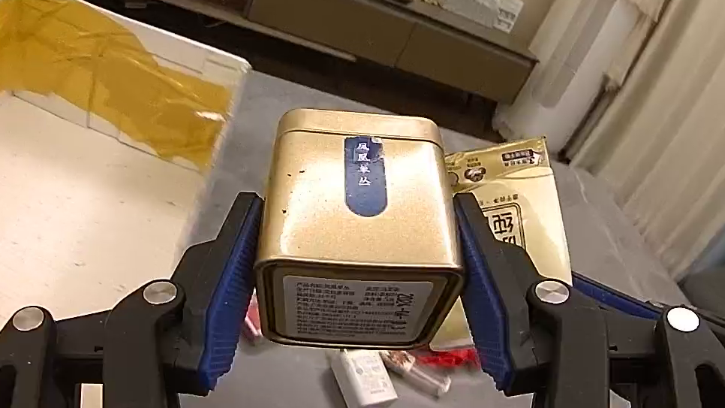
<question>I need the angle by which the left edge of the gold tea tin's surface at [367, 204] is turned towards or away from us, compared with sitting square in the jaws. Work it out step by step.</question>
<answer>Normal (right, down, forward): [0.09, -0.59, -0.80]
Line between the fingertips: [1.00, 0.00, 0.03]
Result: 4 degrees towards</answer>
